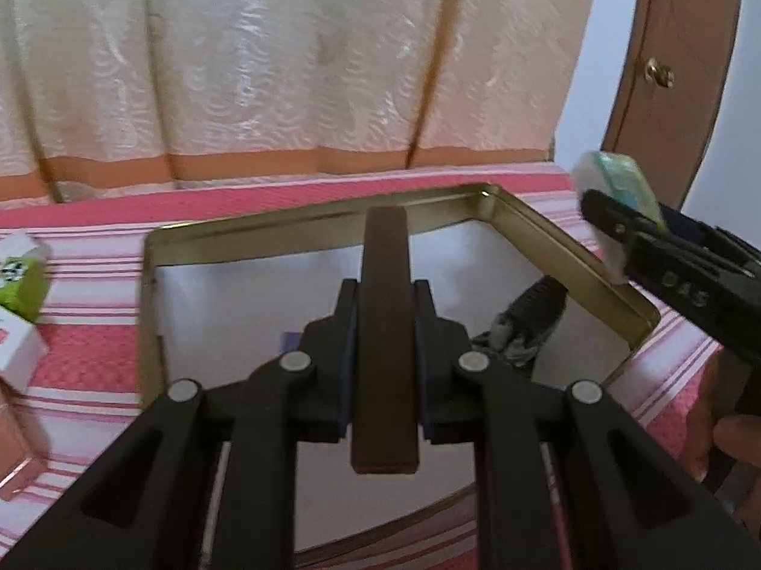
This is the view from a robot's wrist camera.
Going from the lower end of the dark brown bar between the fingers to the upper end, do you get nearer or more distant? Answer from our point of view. More distant
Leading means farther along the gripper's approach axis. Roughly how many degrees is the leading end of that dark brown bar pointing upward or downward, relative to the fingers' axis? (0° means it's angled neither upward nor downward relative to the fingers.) 25 deg upward
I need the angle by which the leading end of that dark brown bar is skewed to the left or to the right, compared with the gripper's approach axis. 2 deg to the right
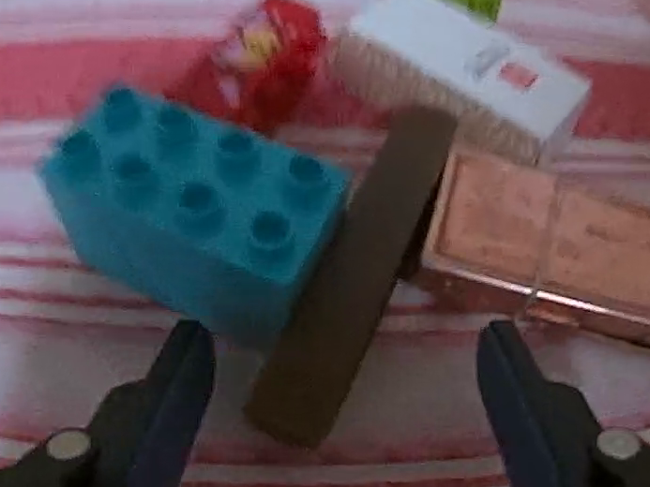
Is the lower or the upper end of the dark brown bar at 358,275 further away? The upper end
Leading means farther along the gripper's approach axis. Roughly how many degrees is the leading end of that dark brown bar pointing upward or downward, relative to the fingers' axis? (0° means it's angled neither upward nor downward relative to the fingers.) 33 deg upward
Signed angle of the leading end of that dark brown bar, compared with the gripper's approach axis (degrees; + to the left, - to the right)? -27
